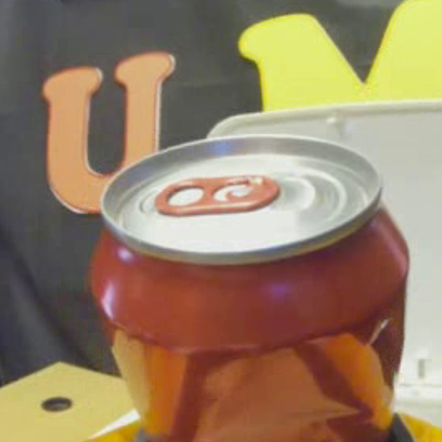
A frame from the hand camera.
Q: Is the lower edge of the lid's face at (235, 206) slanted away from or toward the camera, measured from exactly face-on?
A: Toward
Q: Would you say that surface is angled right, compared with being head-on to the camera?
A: No
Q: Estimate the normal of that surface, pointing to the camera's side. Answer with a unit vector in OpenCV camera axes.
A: (-0.11, -0.83, -0.54)
